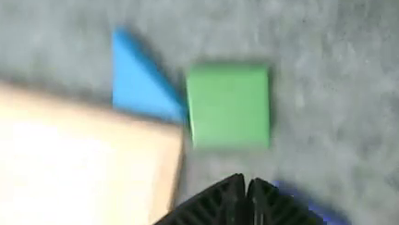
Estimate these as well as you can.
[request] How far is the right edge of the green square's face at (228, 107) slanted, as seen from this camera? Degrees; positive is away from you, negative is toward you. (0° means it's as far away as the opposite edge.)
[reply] -7
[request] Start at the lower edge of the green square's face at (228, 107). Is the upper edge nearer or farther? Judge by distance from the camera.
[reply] Nearer.
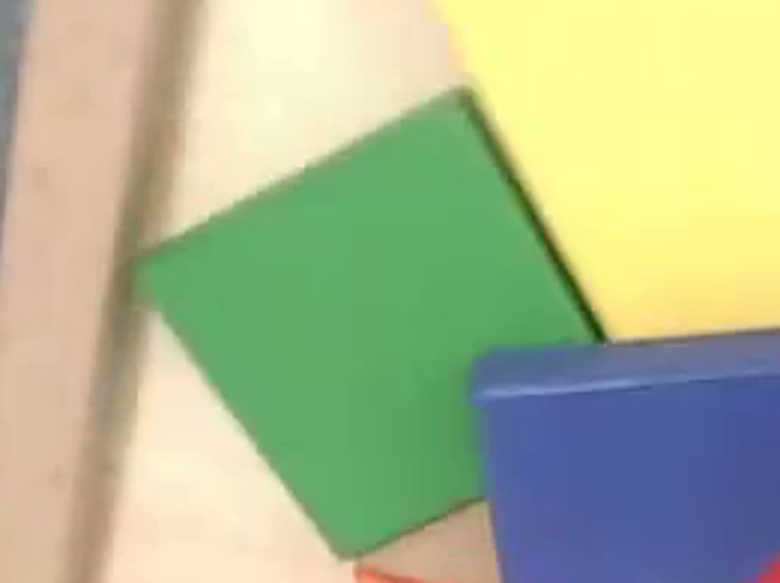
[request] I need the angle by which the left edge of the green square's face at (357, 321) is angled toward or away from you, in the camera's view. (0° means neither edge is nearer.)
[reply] 13° away from me.
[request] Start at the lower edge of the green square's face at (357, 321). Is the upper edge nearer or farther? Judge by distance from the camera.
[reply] Nearer.
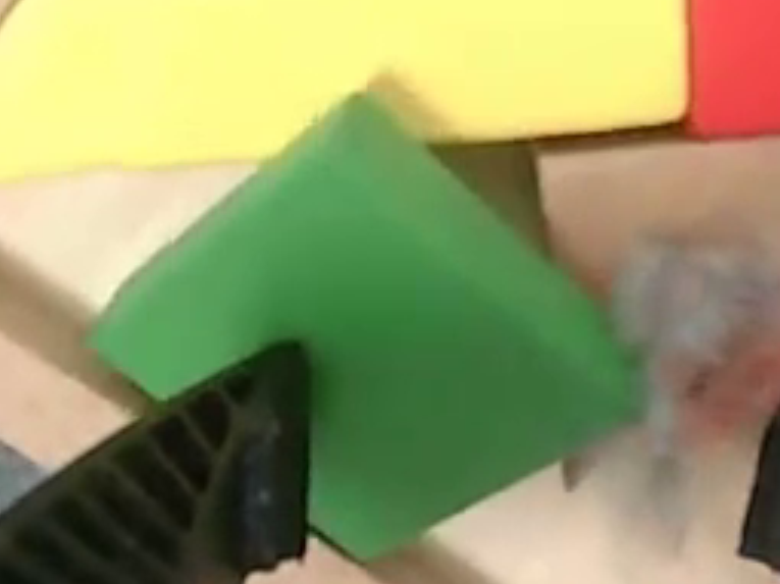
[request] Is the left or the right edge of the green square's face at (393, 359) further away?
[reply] The left edge.
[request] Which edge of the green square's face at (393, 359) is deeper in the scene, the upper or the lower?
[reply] The lower edge.
